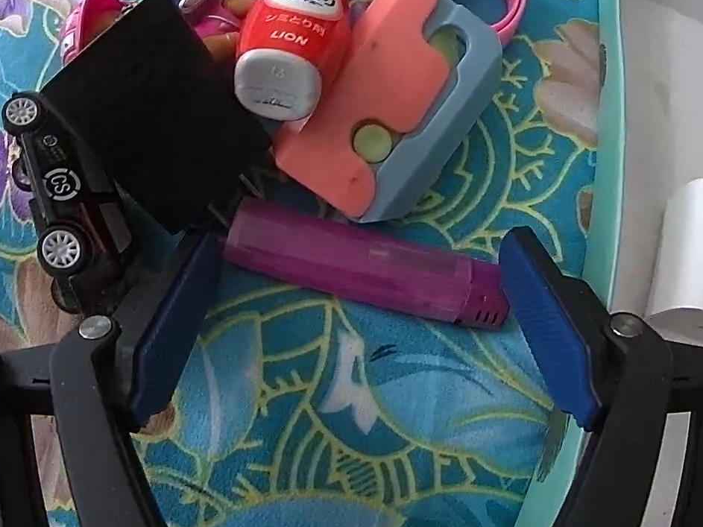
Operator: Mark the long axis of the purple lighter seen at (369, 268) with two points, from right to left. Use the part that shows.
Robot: (510, 302) and (231, 224)
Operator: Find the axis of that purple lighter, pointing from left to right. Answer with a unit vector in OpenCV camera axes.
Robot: [0.96, 0.28, -0.02]
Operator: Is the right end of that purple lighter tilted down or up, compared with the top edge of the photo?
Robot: Down.
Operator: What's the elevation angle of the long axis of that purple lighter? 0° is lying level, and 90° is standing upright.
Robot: 1°.
